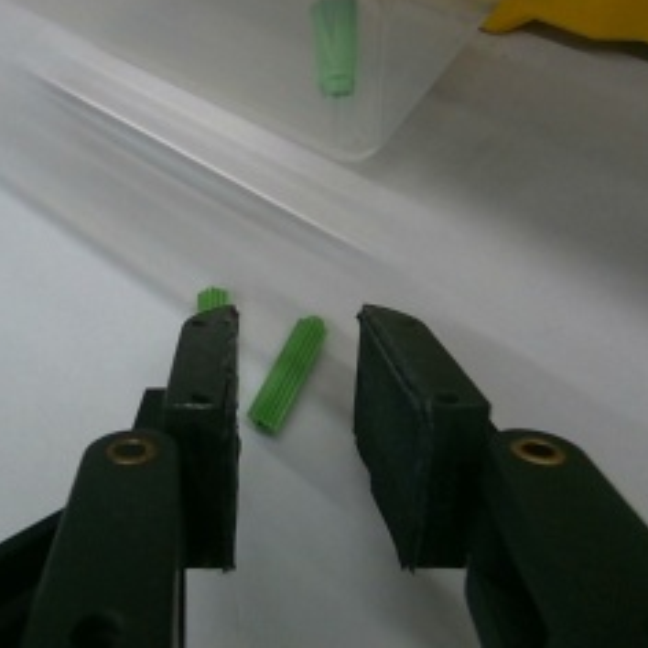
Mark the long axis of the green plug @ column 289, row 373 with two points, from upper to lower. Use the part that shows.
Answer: column 318, row 316 and column 259, row 431
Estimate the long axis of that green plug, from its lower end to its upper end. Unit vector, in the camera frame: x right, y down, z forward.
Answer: [0.42, -0.83, 0.38]
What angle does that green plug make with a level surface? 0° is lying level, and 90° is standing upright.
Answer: 0°
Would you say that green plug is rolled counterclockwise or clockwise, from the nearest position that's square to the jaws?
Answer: clockwise
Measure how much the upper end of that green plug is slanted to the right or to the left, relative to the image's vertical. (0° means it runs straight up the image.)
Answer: 27° to the right
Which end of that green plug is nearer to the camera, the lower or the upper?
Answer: the lower end
